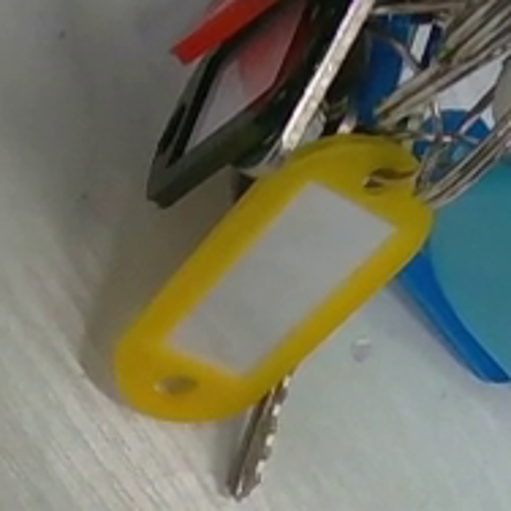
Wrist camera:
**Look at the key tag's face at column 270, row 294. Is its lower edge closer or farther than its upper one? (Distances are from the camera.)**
Farther

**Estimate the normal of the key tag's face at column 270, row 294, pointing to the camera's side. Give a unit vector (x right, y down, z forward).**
x=0.06, y=0.69, z=-0.72

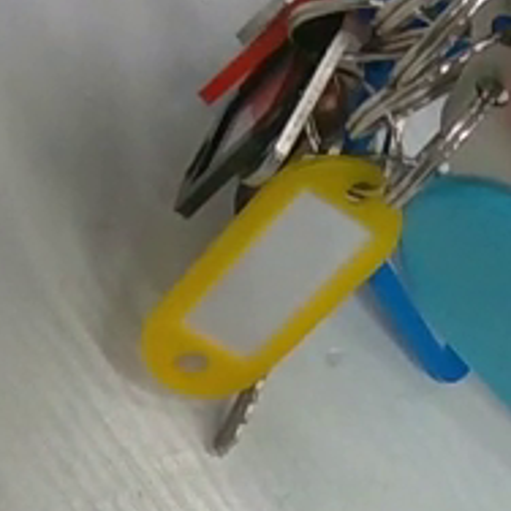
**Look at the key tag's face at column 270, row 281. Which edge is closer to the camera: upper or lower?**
The upper edge

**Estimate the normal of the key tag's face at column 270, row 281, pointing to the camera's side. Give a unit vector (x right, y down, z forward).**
x=0.02, y=0.59, z=-0.81

